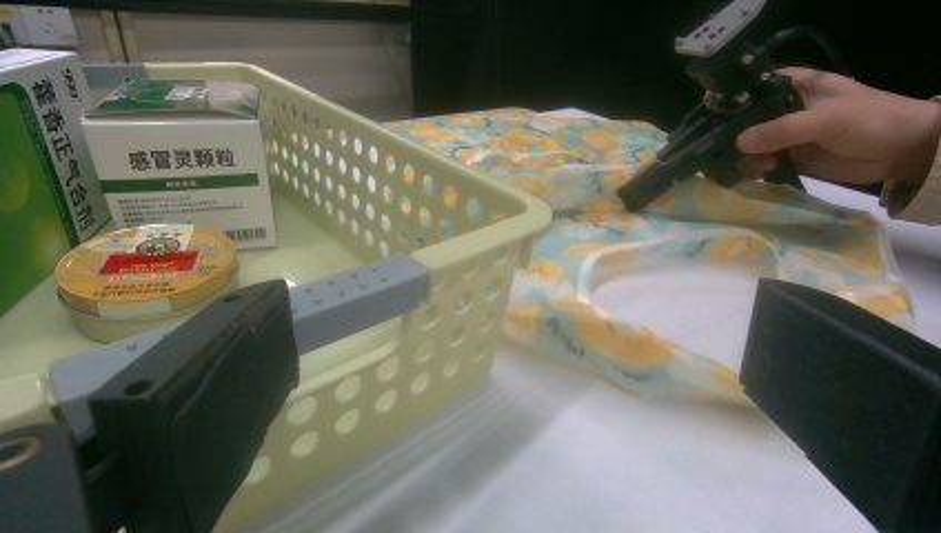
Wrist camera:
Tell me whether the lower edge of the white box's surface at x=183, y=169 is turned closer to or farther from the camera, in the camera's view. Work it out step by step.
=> Normal (right, down, forward): [0.35, 0.50, -0.80]
Result: farther from the camera
